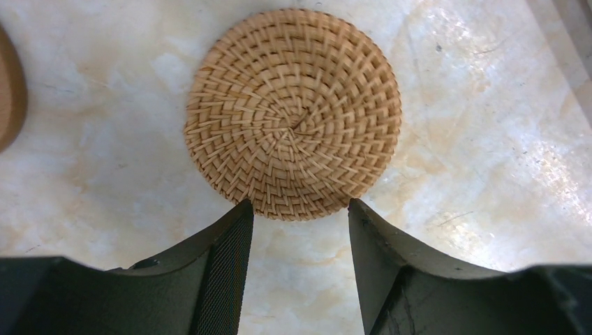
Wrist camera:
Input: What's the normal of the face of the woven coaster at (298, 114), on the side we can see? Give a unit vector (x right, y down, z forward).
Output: (-0.02, 0.33, -0.94)
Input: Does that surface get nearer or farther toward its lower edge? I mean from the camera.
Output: Farther
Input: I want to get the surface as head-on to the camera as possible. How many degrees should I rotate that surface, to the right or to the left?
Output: Turn it right by 1°
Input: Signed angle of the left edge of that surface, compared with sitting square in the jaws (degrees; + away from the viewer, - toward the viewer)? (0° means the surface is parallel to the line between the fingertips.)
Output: 0
